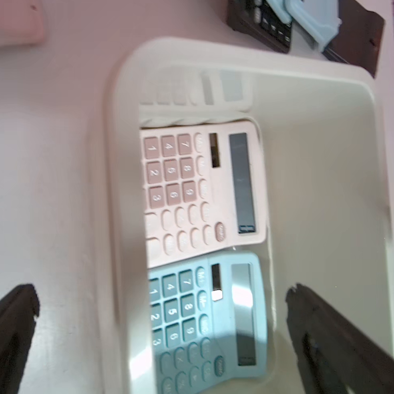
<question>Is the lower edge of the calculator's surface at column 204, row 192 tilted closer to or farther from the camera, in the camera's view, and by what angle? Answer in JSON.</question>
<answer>{"direction": "farther", "degrees": 6}</answer>
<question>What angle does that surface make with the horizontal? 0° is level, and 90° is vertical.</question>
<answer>5°</answer>
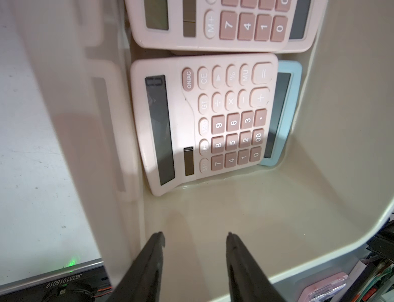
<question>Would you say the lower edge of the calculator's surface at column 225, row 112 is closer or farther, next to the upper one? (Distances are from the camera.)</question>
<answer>farther</answer>
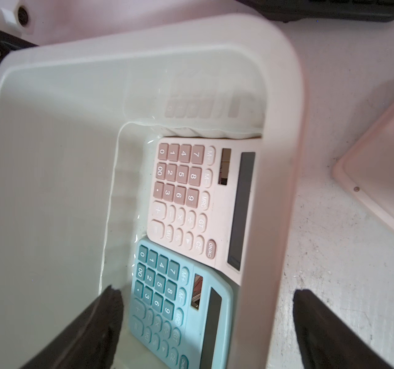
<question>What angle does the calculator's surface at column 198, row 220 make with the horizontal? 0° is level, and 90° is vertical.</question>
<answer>6°</answer>
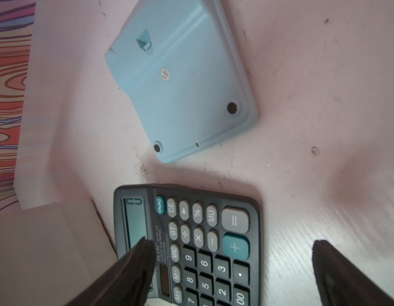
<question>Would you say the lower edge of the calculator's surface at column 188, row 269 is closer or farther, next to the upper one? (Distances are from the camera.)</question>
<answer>farther</answer>
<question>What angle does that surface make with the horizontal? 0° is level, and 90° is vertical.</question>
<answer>8°</answer>
